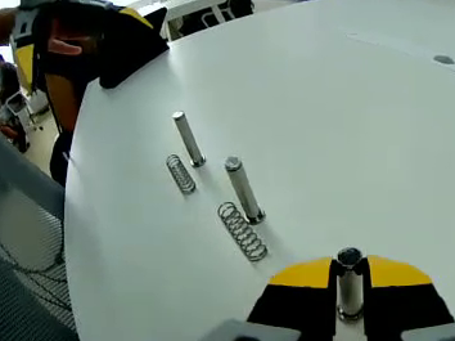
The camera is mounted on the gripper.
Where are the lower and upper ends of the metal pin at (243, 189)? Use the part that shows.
(257, 222) and (230, 156)
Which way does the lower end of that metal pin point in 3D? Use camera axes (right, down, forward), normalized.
(0.29, 0.71, 0.64)
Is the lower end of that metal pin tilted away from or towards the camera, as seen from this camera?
Away
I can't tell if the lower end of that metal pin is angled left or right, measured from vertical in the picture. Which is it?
Right
